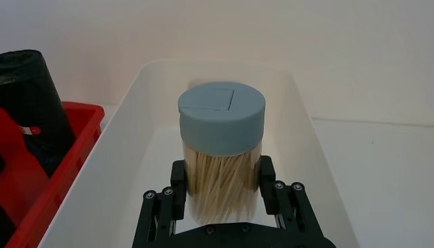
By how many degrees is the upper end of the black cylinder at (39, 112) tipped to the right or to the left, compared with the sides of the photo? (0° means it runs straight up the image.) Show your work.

Ends: upper (18, 50); lower (59, 172)
Result: Left by 19 degrees

